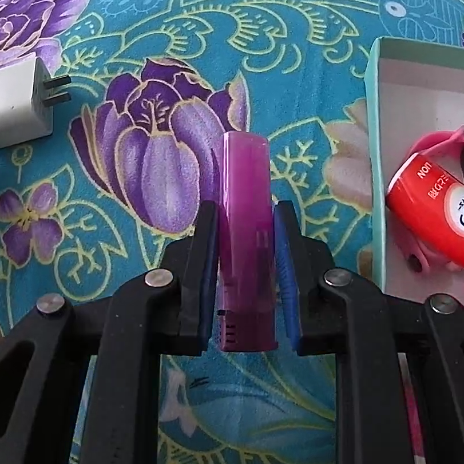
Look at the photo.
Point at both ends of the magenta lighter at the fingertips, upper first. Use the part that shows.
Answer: <244, 131> and <249, 351>
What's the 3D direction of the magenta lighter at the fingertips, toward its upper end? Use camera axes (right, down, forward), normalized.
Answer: [-0.01, -0.96, 0.28]
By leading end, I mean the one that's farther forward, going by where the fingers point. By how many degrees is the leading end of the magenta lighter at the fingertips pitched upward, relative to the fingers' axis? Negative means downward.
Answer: 41
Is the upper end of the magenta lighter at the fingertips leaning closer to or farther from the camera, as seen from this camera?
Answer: farther
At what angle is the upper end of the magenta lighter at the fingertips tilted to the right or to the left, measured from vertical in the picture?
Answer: left by 1 degree
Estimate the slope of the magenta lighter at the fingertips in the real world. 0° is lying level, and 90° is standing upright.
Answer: 1 degree
